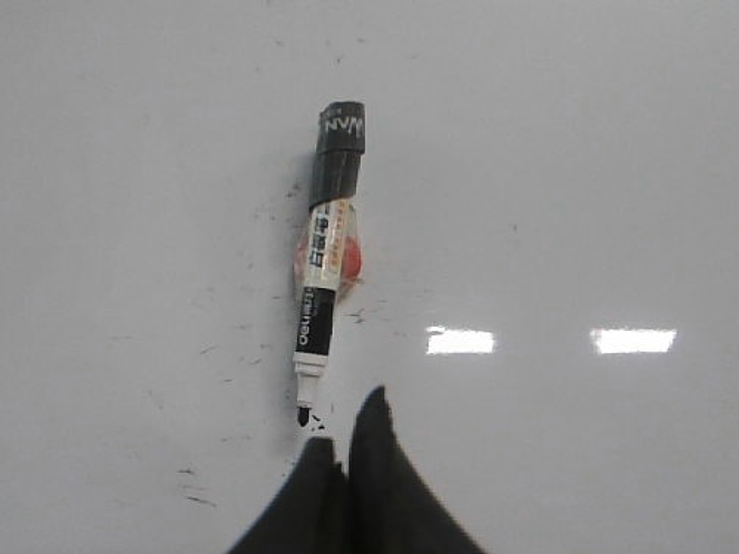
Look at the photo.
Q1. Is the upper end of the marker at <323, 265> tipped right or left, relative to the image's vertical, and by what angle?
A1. 8° right

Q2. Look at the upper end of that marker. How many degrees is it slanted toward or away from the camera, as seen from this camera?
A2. 4° away from the camera

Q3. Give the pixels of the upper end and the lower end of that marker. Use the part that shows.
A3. <345, 100> and <300, 424>

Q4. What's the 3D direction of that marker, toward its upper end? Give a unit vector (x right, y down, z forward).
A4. x=0.14, y=-0.99, z=0.06

